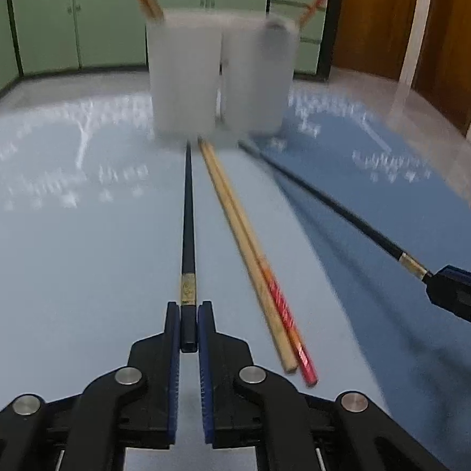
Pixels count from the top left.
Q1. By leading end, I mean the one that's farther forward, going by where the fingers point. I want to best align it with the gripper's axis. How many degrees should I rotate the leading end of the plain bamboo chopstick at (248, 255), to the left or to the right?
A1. Turn it to the right by 12°

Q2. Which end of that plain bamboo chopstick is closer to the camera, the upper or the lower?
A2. The lower end

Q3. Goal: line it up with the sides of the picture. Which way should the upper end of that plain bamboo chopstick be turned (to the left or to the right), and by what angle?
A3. Turn it to the right by 22°

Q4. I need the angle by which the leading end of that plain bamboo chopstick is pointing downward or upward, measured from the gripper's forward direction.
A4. Upward by 30°

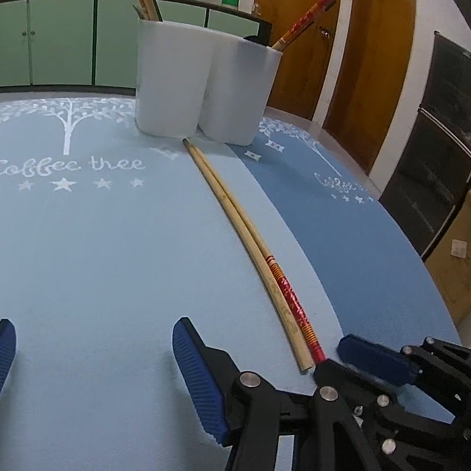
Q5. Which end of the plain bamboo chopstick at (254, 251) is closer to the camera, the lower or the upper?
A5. The lower end

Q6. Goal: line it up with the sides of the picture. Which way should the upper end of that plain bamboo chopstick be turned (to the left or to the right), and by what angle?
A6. Turn it to the right by 28°

